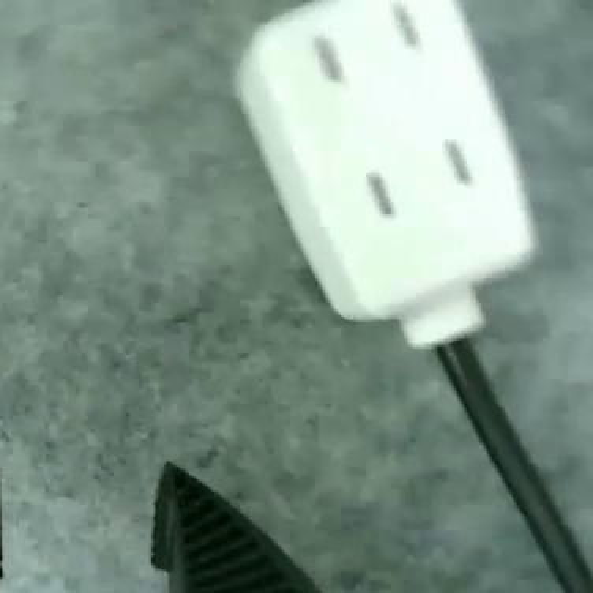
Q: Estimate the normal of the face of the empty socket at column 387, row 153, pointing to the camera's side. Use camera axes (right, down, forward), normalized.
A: [0.18, -0.02, -0.98]
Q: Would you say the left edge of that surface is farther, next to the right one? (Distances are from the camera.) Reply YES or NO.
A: NO
